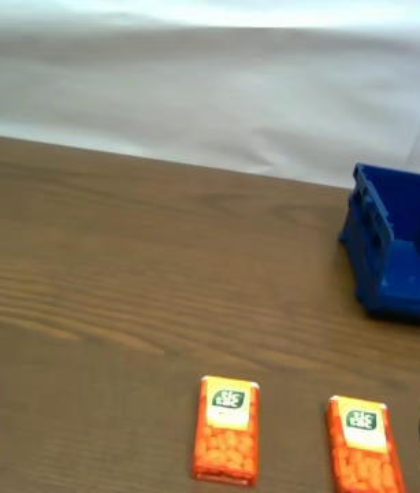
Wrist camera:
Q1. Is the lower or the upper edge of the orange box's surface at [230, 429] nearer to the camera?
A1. lower

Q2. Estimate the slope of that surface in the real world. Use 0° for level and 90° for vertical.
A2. 7 degrees

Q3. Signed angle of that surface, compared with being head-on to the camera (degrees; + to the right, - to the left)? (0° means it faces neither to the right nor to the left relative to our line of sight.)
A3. 6

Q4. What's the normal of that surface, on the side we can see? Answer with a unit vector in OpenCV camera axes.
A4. (0.06, -0.78, -0.62)

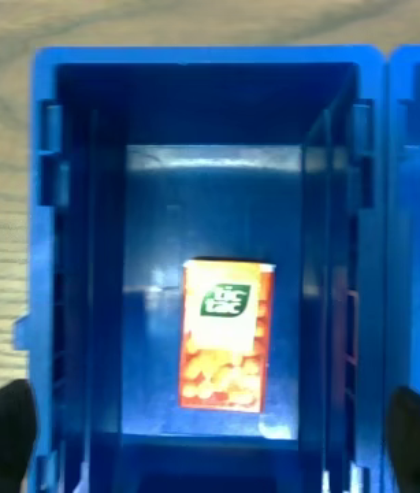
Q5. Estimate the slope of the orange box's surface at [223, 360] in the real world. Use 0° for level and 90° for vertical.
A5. 4 degrees

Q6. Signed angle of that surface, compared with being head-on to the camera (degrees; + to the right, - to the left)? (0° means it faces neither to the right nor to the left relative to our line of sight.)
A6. -3

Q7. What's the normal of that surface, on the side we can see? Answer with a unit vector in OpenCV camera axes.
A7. (-0.08, -0.08, -0.99)

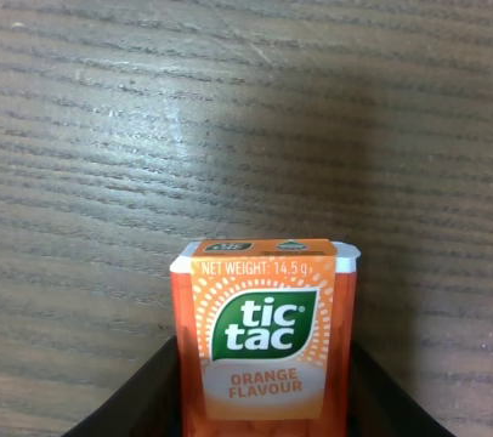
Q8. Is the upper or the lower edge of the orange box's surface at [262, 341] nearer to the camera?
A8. upper

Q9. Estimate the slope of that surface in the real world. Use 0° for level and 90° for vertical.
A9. 1 degree

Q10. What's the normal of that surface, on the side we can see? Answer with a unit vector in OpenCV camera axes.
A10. (-0.02, 0.14, -0.99)

